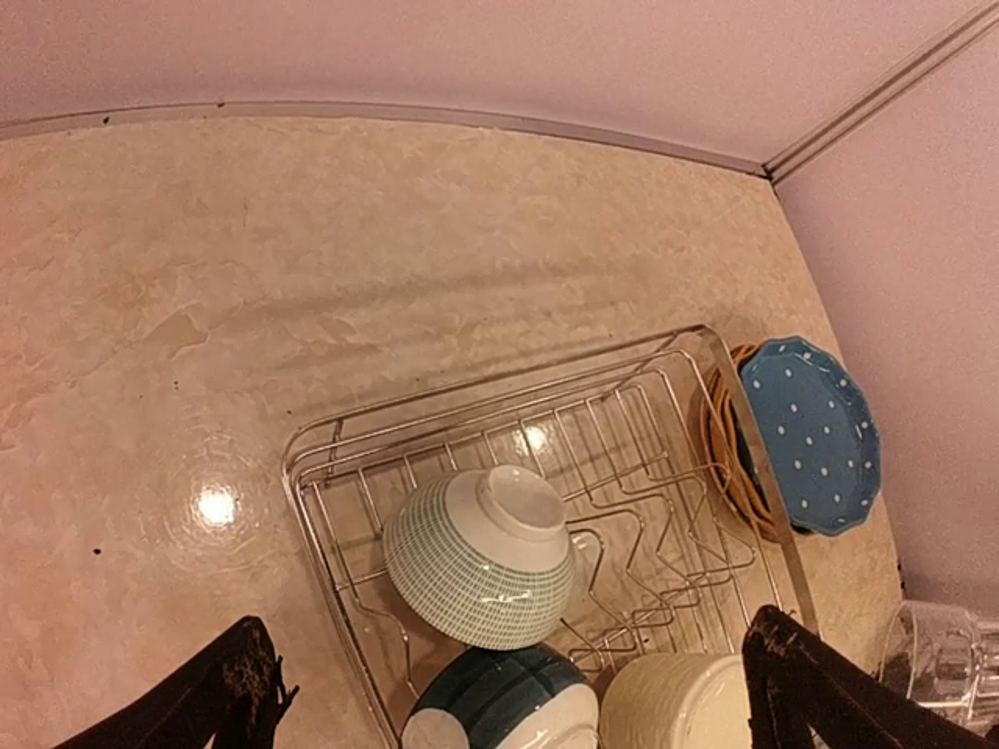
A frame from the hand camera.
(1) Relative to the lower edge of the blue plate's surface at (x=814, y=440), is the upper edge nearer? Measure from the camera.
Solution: no
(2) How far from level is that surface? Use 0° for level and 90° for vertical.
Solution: 11°
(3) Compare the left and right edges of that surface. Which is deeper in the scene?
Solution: the right edge
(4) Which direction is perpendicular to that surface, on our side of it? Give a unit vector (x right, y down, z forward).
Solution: (0.26, -0.41, -0.88)
